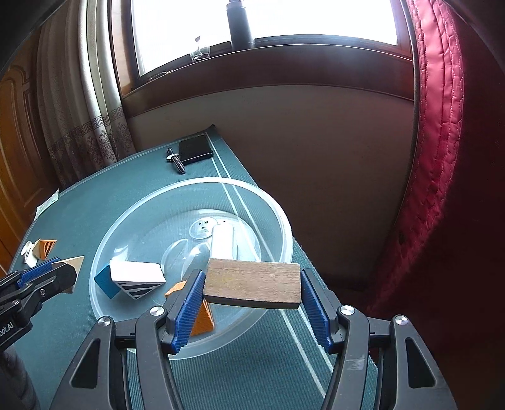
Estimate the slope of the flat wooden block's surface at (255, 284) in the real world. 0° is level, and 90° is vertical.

7 degrees

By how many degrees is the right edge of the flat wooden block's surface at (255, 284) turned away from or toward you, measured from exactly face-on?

toward by 1 degree

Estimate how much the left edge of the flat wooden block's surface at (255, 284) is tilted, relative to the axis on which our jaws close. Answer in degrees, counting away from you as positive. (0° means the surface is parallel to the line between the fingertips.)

2

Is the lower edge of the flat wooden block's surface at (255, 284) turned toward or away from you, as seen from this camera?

toward

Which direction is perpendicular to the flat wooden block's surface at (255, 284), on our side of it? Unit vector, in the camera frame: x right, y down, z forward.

x=-0.03, y=-0.73, z=-0.69

